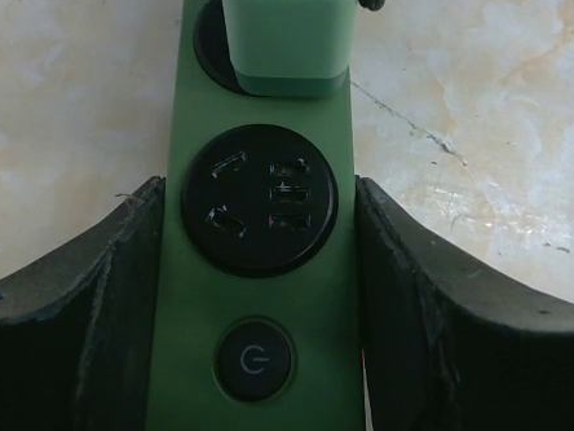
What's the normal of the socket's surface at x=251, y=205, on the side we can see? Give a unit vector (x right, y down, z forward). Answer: x=0.01, y=-0.27, z=-0.96
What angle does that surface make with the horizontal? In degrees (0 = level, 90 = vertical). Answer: 2°
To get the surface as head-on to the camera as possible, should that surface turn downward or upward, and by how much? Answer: turn it down by 16°
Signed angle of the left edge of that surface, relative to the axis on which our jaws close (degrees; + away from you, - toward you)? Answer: 2
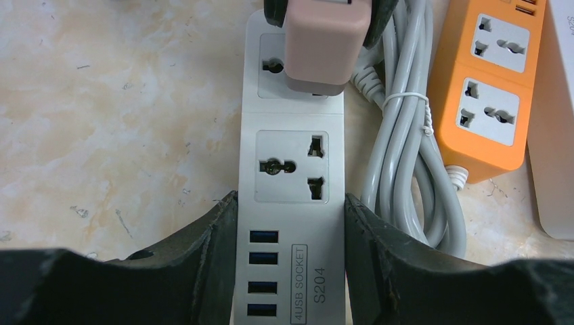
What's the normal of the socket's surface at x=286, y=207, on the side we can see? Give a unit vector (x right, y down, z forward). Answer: x=0.00, y=-0.20, z=-0.98
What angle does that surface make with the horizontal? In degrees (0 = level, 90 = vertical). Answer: 5°
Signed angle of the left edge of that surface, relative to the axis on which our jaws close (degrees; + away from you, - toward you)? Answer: -1
